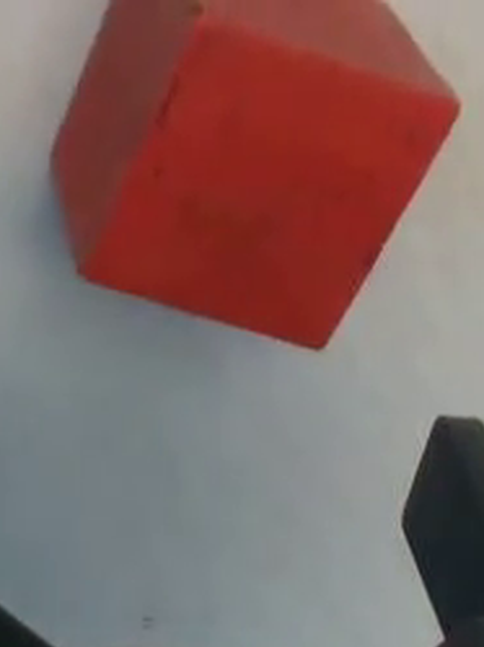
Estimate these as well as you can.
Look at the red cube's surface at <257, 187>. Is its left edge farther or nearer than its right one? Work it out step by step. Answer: Normal (right, down, forward): [0.20, 0.53, -0.83]
Result: nearer
